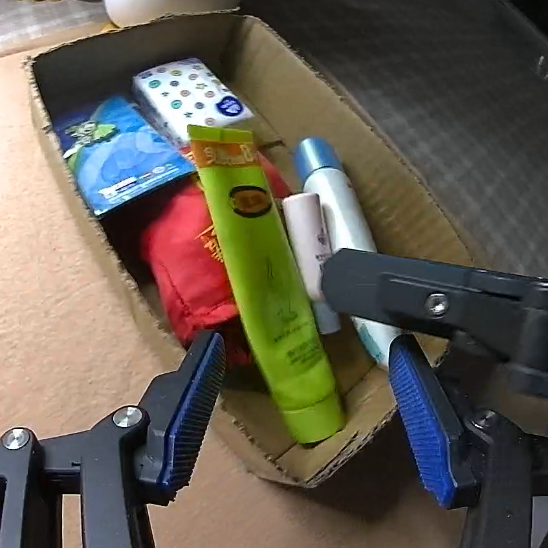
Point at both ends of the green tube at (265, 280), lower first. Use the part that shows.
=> (319, 441) and (217, 117)
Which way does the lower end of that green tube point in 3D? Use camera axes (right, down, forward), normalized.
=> (0.30, 0.95, -0.02)
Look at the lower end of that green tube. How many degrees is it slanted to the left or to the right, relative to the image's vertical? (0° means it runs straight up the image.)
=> Right by 17°.
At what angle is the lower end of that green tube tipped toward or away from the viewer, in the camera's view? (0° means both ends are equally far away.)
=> 0°.
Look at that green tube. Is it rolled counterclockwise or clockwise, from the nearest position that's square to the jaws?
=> CCW.
